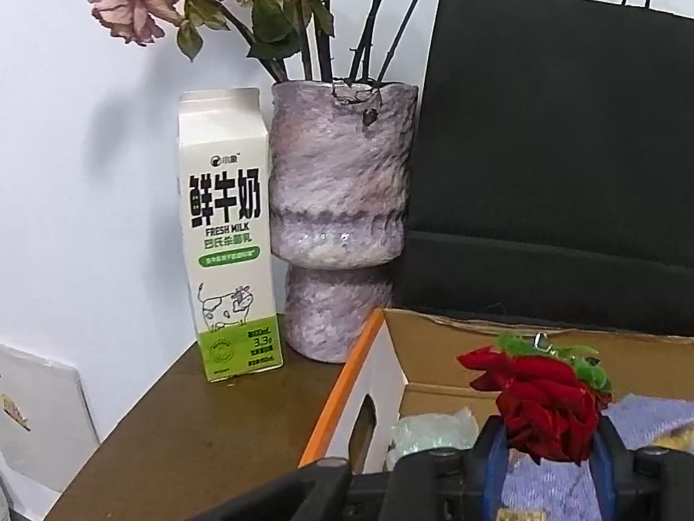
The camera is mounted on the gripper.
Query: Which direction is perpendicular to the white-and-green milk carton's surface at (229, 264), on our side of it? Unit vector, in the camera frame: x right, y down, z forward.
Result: (0.35, 0.29, -0.89)
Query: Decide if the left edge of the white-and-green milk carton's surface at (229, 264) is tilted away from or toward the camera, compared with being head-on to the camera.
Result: toward
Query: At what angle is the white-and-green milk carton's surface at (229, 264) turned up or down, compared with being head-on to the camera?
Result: down by 17 degrees
